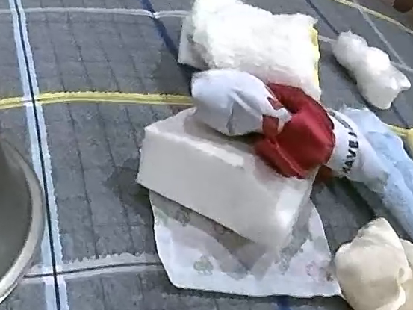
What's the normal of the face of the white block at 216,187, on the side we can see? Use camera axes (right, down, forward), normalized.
(-0.37, 0.19, -0.91)
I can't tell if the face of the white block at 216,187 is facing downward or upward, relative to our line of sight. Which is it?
Down.
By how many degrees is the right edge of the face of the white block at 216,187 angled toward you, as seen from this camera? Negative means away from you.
22
